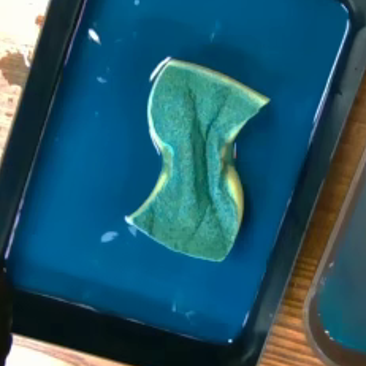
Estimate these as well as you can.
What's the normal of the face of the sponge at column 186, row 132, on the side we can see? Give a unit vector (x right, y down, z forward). [-0.04, 0.24, -0.97]
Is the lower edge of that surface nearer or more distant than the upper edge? More distant
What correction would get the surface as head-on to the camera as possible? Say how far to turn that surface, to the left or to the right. Turn it right by 2 degrees
